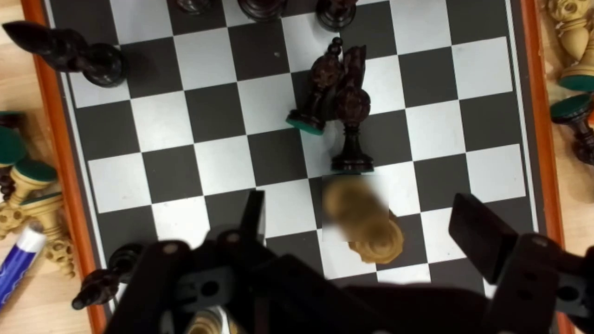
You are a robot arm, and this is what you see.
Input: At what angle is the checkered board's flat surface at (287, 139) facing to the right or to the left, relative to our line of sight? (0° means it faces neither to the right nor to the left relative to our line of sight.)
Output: 1° left
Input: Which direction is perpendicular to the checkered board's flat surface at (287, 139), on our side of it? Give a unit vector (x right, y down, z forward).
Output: [0.01, 0.08, -1.00]
